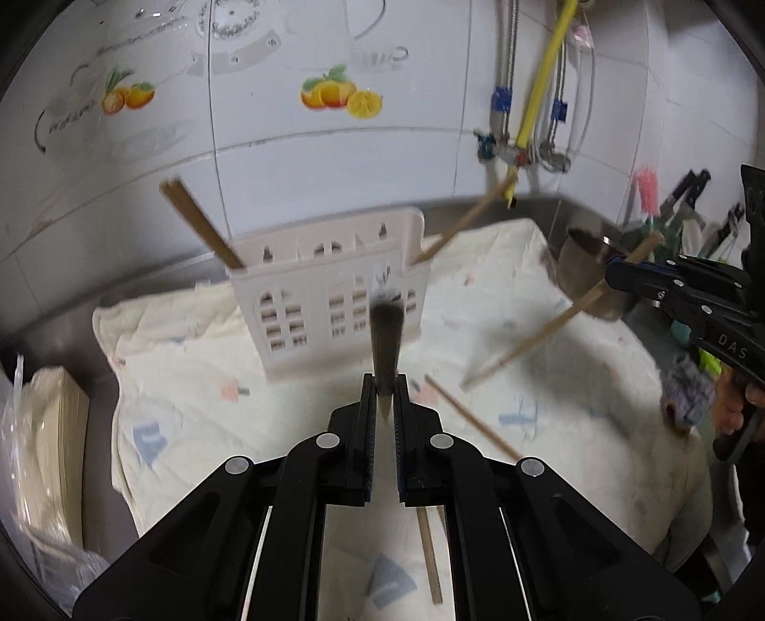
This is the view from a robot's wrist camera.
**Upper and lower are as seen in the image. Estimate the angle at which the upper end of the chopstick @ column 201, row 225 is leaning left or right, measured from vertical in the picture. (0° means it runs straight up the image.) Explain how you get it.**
Ends: upper column 165, row 178; lower column 240, row 271
Result: 39° left

